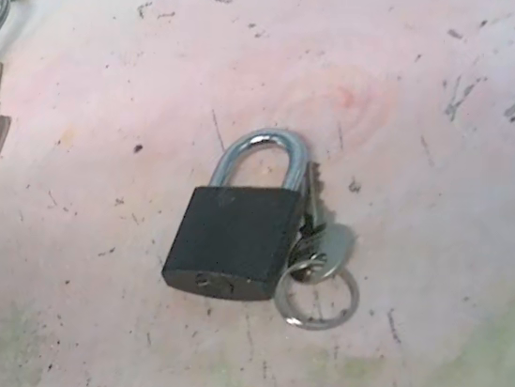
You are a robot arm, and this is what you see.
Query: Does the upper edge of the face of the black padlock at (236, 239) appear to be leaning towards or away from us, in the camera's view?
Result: away from us
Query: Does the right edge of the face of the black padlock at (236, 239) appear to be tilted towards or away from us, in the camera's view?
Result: towards us
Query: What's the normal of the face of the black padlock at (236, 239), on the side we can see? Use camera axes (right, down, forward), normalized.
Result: (-0.21, -0.61, -0.76)
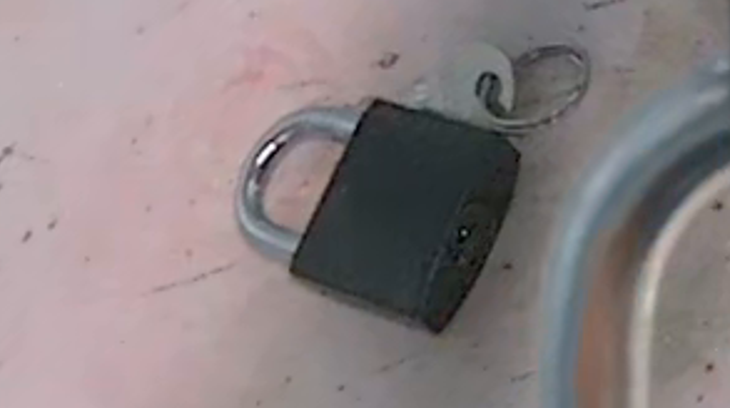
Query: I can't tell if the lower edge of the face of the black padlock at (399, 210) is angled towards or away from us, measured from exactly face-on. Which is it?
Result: towards us
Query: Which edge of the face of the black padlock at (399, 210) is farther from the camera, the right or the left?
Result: the left edge
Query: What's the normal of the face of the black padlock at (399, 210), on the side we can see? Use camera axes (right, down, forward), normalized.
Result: (-0.49, -0.39, -0.78)
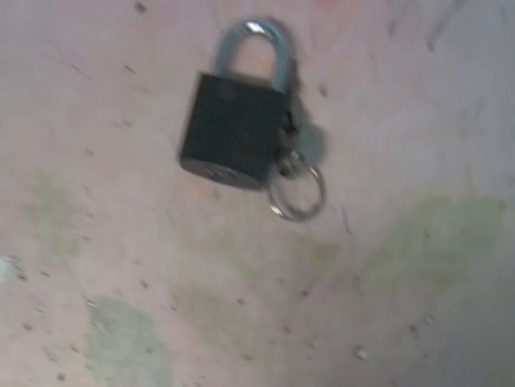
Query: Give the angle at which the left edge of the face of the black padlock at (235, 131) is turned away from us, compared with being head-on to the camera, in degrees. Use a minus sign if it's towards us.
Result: 10
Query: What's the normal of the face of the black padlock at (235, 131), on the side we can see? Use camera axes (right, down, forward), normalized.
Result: (-0.11, -0.36, -0.93)
